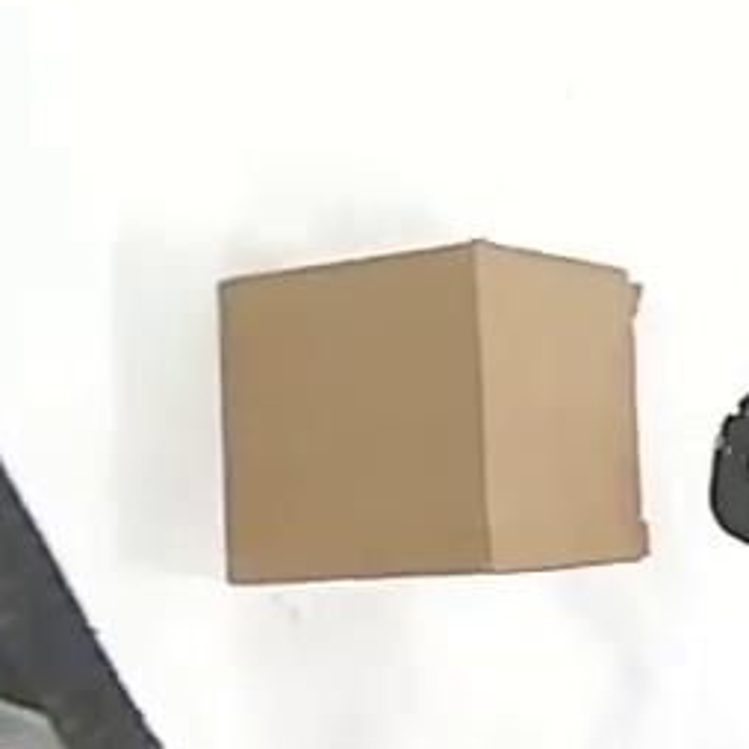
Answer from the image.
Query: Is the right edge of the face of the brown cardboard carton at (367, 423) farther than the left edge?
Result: no
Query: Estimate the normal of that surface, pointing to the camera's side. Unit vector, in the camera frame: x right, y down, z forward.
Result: (-0.62, -0.01, -0.79)
